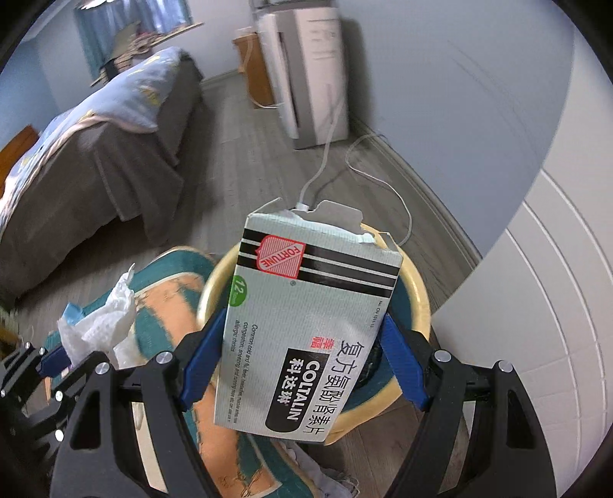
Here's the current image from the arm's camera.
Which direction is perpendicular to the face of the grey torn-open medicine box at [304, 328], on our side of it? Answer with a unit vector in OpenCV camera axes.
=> [0.12, 0.15, -0.98]
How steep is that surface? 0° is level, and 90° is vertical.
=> 46 degrees
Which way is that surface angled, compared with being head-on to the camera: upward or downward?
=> Down
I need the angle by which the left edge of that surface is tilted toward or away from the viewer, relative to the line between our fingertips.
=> Toward by 6 degrees
